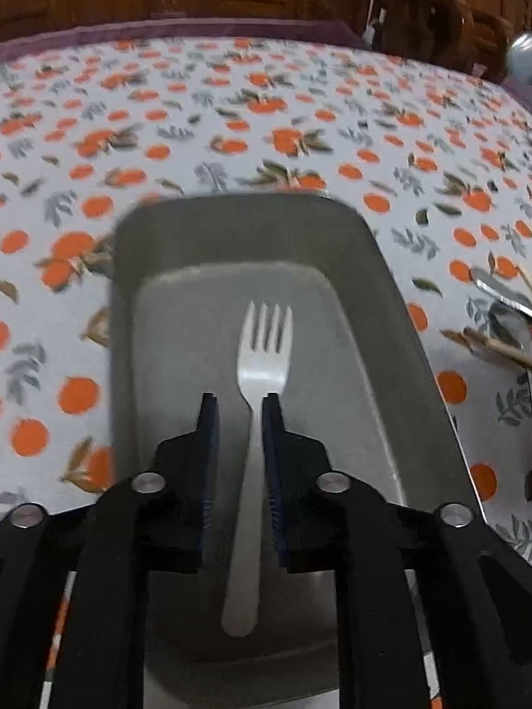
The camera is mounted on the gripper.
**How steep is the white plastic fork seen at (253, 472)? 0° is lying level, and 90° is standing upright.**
1 degree

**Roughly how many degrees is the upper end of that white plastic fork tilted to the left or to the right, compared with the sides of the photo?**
right by 5 degrees

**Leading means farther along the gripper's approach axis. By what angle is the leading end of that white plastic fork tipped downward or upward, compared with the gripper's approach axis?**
up by 38 degrees

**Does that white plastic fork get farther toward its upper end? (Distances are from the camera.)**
yes

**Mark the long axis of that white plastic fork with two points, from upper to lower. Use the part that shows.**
(265, 303) and (237, 636)

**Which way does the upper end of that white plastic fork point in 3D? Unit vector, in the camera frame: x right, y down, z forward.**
(0.05, -0.86, 0.50)

